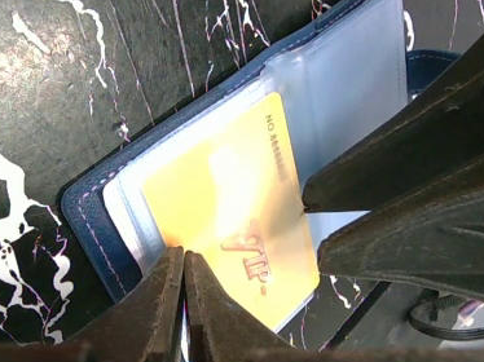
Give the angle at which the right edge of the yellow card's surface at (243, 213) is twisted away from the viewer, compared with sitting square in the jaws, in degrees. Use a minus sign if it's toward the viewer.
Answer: 36
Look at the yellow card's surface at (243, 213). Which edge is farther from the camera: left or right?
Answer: right
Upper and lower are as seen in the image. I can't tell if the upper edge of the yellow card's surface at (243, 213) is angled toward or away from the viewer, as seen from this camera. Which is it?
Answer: toward
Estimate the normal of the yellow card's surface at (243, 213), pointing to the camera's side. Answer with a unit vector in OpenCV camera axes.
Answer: x=0.67, y=0.25, z=-0.70
